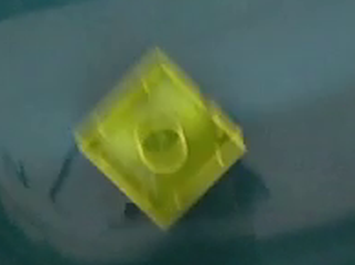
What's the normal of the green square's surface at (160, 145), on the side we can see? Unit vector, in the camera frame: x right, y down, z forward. (-0.04, -0.05, -1.00)
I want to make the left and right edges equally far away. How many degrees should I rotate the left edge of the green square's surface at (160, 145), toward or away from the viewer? turn it 3 deg toward the viewer
